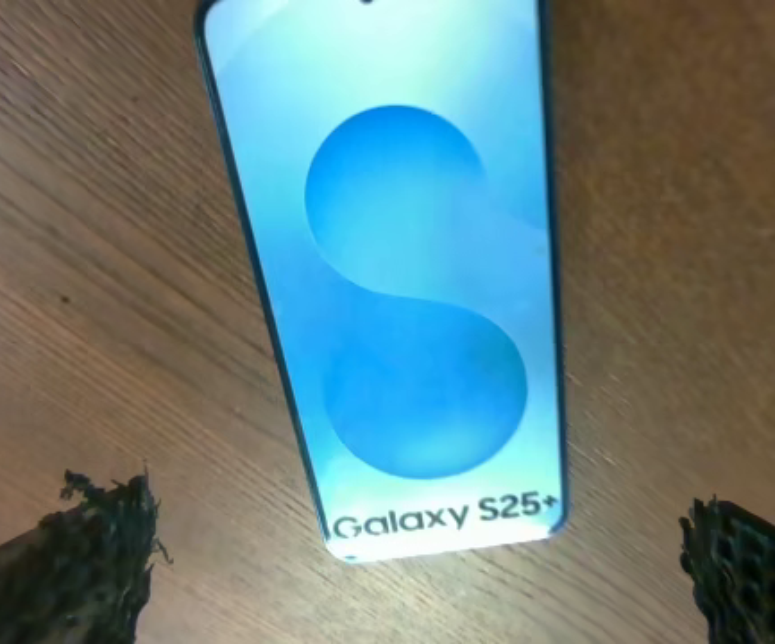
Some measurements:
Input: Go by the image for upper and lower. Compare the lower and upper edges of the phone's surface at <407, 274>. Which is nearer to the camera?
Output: Upper
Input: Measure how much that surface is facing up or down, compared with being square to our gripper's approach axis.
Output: 4° up
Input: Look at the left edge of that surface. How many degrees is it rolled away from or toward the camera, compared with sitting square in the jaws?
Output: 2° toward
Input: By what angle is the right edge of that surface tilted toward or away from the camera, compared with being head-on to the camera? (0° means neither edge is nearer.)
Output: 0°
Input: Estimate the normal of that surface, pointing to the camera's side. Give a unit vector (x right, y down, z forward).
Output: [-0.04, 0.37, -0.93]
